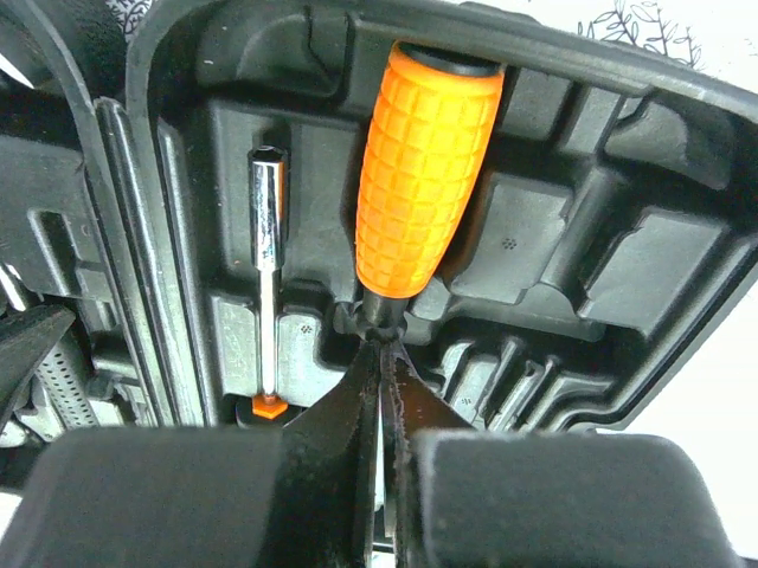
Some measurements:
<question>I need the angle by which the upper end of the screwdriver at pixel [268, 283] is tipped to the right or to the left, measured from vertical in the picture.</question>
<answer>0°</answer>
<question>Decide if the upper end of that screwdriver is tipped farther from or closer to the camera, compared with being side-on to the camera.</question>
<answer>closer to the camera</answer>
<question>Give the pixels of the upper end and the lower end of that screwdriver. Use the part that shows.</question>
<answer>[268, 147] and [269, 418]</answer>
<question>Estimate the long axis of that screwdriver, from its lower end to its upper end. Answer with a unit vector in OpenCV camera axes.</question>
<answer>(0.15, -0.77, -0.62)</answer>
